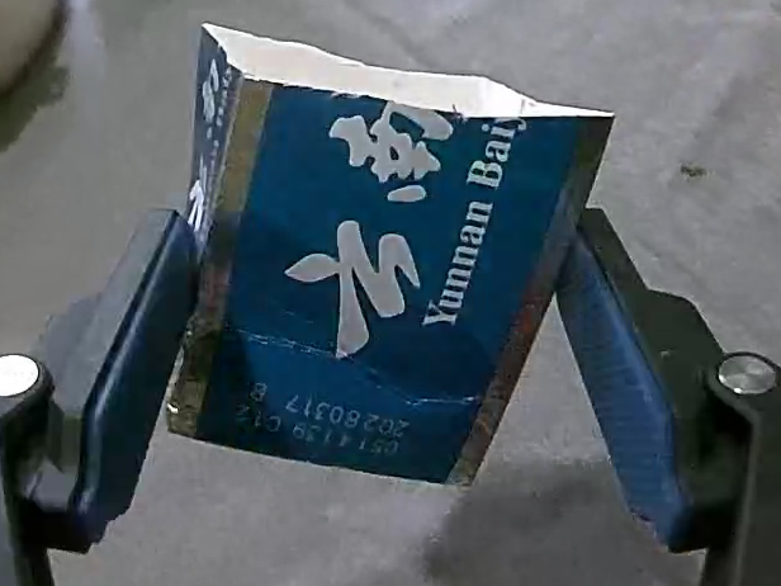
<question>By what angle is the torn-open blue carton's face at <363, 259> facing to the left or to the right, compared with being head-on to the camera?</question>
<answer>Left by 3°</answer>
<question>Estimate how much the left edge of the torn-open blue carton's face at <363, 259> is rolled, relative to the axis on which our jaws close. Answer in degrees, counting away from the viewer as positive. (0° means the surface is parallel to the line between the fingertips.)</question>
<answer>4</answer>
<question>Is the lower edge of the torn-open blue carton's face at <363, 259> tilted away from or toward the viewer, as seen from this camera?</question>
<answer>Away</answer>
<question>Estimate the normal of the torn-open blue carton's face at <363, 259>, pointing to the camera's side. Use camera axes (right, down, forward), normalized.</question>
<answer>[-0.02, 0.44, -0.90]</answer>
